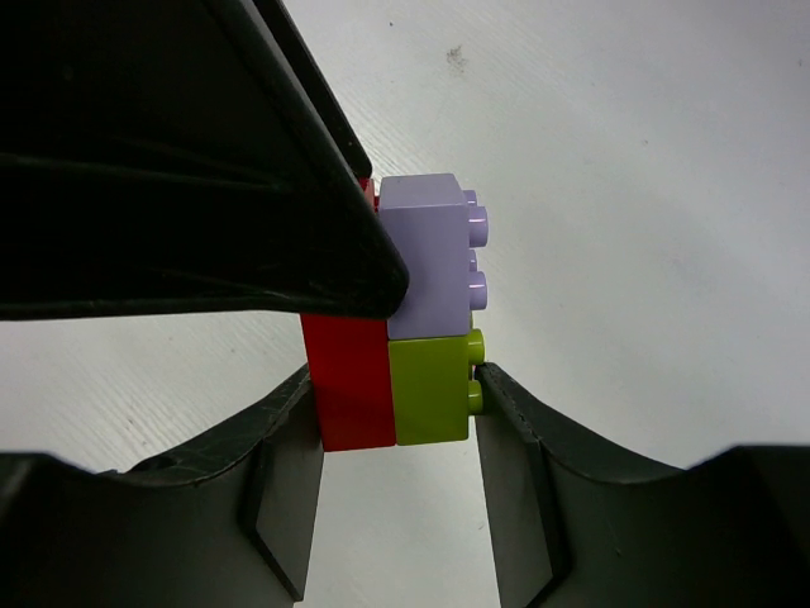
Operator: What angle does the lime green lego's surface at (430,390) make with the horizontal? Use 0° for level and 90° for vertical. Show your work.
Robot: Normal (right, down, forward): (0.07, 0.44, -0.89)
Up: (0.02, -0.16, -0.99)
Result: 36 degrees
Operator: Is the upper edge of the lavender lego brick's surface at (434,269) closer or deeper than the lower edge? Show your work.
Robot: Normal (right, down, forward): (0.05, 0.42, -0.91)
Result: Closer
